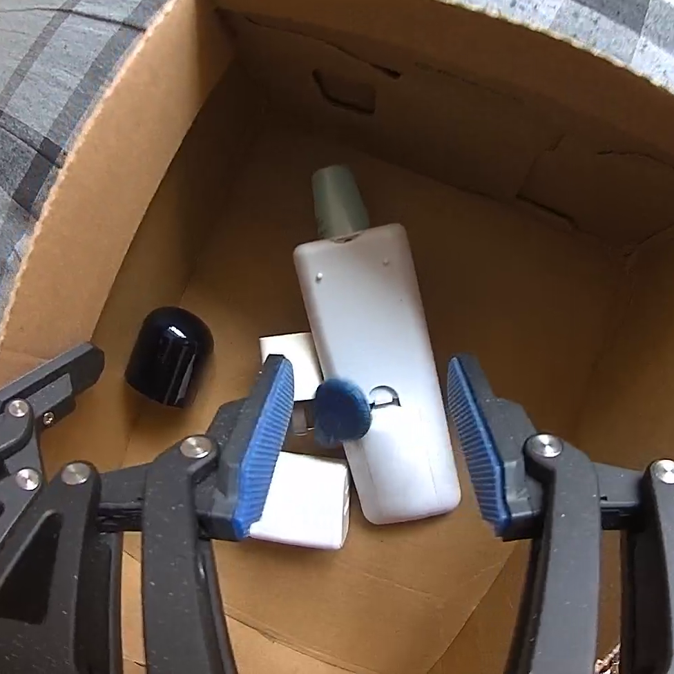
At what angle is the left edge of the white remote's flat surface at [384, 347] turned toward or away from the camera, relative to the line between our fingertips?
0 deg
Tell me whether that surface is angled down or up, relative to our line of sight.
down
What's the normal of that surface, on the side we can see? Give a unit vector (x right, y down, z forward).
x=-0.09, y=0.16, z=-0.98
